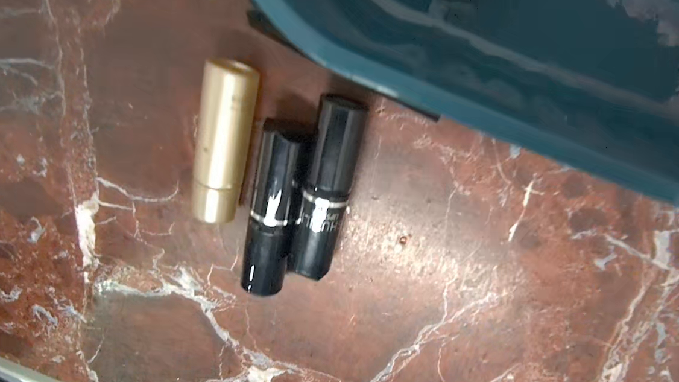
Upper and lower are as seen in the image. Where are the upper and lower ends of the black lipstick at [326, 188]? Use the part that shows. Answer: [344, 98] and [308, 278]
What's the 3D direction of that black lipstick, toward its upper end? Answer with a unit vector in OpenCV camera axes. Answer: [0.21, -0.92, -0.33]
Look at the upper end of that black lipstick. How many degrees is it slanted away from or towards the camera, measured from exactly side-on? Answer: 20 degrees towards the camera
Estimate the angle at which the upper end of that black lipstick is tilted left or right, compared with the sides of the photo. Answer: 11 degrees right
